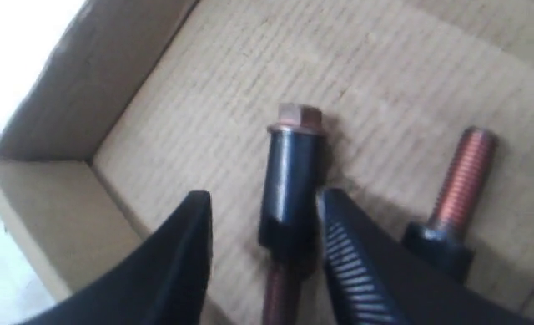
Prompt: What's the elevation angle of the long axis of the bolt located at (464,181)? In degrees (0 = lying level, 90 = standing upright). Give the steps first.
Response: Ends: upper (481,128); lower (447,235)
Axis, lower to upper (right, down, forward): x=0.38, y=-0.92, z=0.05
Up: x=-0.36, y=-0.08, z=-0.93
Result: 7°

